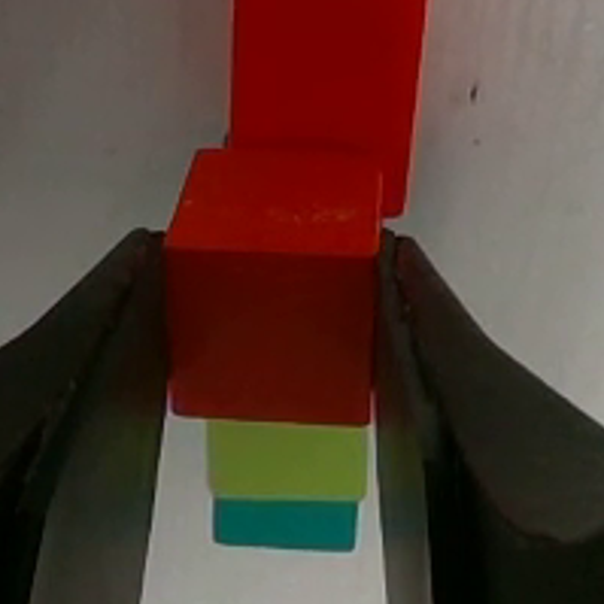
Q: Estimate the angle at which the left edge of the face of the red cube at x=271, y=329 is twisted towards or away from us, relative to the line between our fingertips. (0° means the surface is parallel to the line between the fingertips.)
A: 0 degrees
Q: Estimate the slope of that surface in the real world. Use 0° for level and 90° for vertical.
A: 2 degrees
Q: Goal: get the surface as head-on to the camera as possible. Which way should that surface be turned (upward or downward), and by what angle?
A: turn it 35 degrees upward
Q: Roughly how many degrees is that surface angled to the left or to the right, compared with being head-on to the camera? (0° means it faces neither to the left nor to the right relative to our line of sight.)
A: 3 degrees to the left
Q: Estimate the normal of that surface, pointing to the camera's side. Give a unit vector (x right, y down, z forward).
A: (-0.03, 0.55, -0.83)
